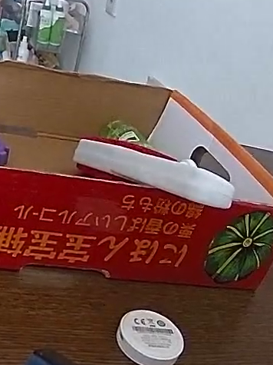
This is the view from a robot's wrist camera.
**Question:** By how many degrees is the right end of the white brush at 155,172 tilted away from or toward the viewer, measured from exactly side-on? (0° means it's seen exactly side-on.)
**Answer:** toward the viewer by 66 deg

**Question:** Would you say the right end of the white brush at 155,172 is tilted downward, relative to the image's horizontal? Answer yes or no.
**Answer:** yes

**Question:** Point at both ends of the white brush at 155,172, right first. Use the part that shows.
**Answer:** 233,198 and 75,148

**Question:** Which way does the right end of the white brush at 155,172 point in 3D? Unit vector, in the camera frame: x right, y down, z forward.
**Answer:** (0.40, 0.14, -0.91)

